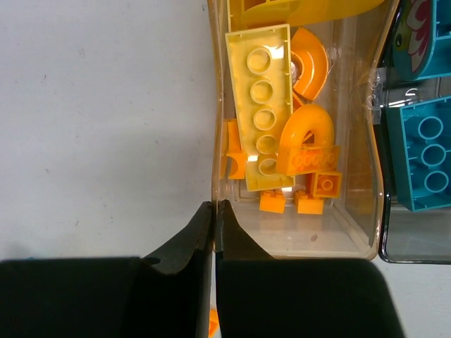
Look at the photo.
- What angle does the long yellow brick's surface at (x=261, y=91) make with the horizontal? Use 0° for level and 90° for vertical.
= 13°
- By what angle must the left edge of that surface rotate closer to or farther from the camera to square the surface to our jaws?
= Turn it farther from the camera by 1°
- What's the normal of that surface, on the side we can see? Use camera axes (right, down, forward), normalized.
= x=0.02, y=0.38, z=-0.92
